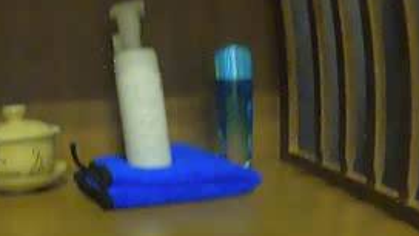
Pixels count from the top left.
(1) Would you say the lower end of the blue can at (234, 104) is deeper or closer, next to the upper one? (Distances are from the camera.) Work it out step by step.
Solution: Ends: lower (233, 164); upper (232, 43)
Axis, upper to lower (right, down, forward): x=-0.01, y=0.97, z=0.24
Result: deeper
